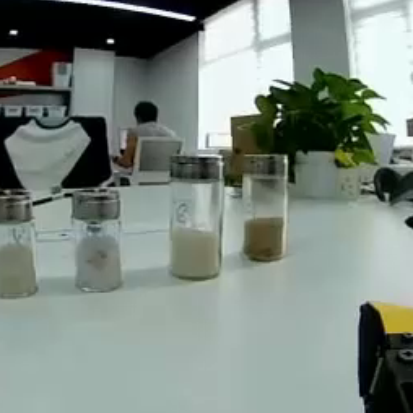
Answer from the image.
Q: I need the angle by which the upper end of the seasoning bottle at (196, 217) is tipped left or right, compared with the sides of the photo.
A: Right by 1 degree.
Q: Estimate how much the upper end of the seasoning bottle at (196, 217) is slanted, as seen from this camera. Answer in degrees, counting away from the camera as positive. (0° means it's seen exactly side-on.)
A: -11
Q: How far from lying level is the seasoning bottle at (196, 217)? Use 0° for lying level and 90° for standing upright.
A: 90 degrees.
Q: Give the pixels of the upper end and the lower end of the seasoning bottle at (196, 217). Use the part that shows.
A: (197, 155) and (194, 279)
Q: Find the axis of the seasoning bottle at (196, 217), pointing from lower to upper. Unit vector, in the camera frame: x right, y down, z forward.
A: (0.02, -0.99, -0.16)
